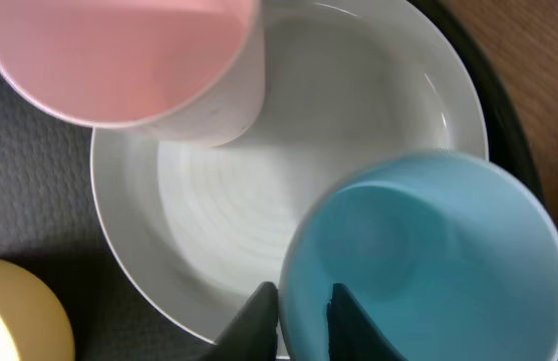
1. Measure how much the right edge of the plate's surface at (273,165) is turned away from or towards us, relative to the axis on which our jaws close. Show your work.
Normal (right, down, forward): [-0.04, -0.03, -1.00]
Line between the fingertips: [1.00, 0.01, -0.07]
Result: Away by 2°.
